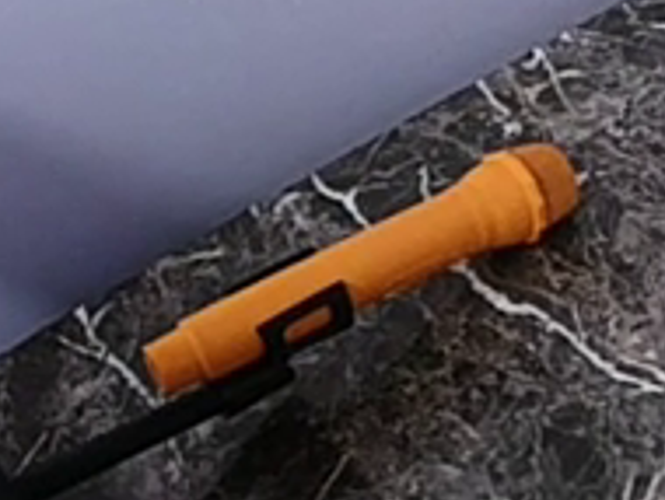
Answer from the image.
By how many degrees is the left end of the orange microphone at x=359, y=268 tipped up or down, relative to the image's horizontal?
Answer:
Down by 23°.
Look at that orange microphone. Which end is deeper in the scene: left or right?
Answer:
The right end.
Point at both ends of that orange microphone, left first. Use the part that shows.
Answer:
x=144, y=361 and x=574, y=175
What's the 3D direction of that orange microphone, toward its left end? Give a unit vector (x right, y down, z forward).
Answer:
[-0.87, 0.37, -0.31]
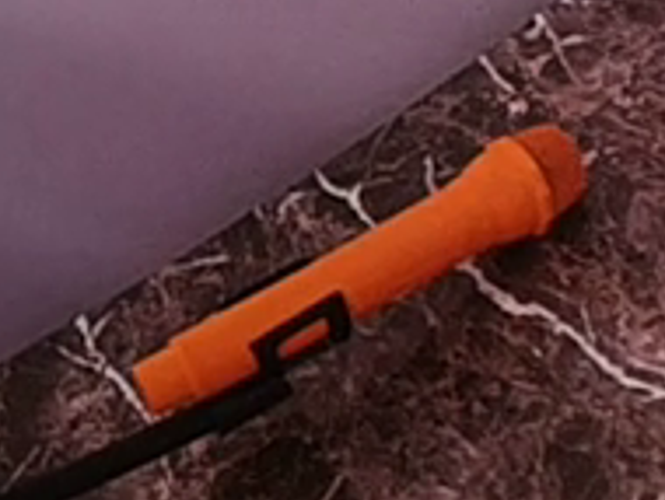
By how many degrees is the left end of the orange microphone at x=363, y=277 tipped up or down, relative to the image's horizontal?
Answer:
Down by 29°.
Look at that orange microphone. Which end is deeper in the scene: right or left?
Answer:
The right end.
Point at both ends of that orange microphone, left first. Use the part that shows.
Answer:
x=142, y=393 and x=577, y=150
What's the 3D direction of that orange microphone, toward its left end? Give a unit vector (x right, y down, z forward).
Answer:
[-0.85, 0.44, -0.28]
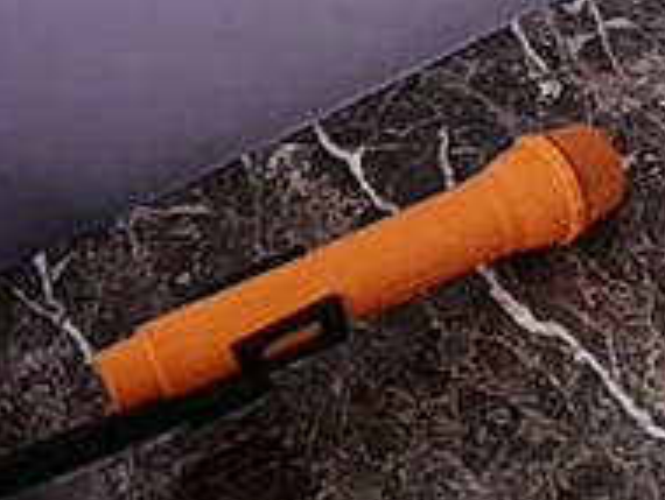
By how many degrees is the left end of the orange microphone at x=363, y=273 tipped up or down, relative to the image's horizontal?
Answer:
Down by 24°.
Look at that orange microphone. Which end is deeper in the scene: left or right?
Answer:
The right end.
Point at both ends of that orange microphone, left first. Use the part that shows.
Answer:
x=103, y=383 and x=619, y=155
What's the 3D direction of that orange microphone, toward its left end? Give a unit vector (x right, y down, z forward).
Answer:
[-0.89, 0.38, -0.26]
